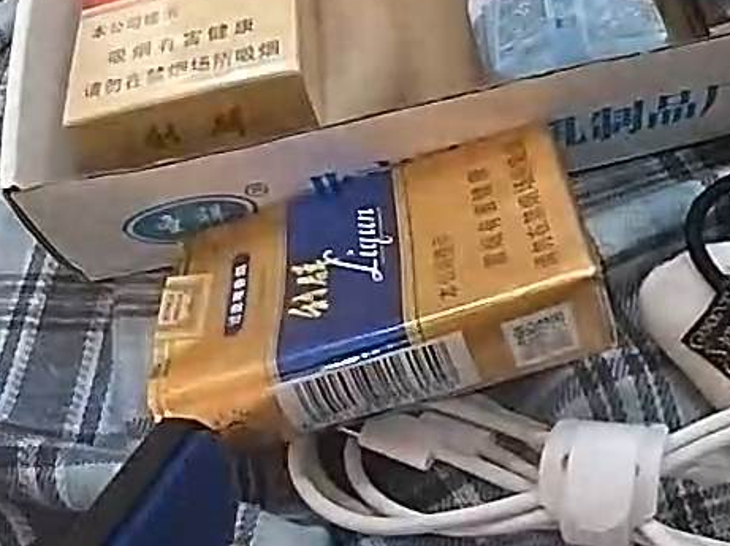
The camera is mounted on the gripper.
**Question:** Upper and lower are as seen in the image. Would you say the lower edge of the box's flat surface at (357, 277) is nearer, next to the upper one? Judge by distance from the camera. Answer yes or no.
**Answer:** Yes

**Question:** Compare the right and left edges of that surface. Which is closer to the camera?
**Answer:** Right

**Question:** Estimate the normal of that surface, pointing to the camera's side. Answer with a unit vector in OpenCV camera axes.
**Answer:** [-0.35, -0.74, -0.57]

